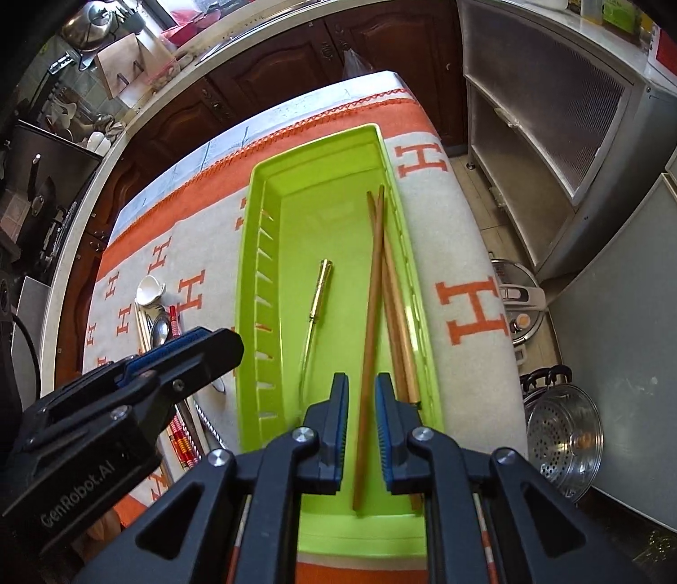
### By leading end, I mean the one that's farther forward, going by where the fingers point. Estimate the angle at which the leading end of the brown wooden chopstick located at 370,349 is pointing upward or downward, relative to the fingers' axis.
61° up

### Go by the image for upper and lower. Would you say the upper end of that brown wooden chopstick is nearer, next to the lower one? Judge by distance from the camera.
No

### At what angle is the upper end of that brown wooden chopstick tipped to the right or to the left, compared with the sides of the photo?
4° right

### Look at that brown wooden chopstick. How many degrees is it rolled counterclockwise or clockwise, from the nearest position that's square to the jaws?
5° CW

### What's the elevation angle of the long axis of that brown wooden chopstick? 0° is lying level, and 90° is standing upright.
2°

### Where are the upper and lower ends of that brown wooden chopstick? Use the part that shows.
381,185 and 355,511

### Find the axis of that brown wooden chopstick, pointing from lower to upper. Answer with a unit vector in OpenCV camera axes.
x=0.10, y=-0.95, z=0.30

